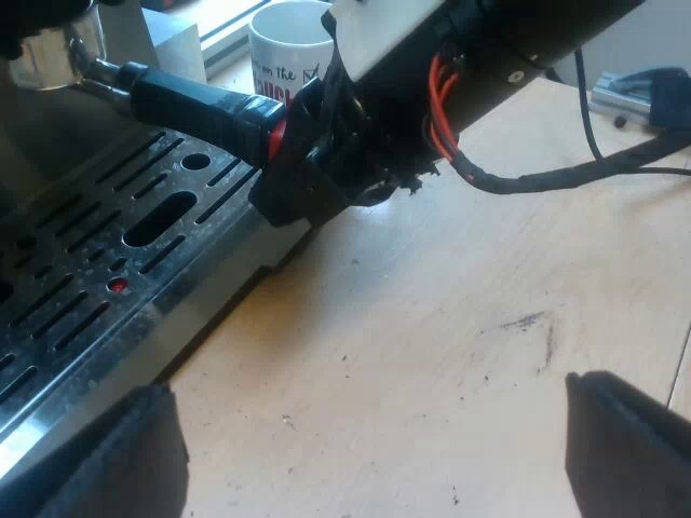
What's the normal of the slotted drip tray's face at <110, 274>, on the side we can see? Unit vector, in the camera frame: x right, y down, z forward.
(0.02, -0.72, -0.70)
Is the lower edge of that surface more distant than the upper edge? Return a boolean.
False
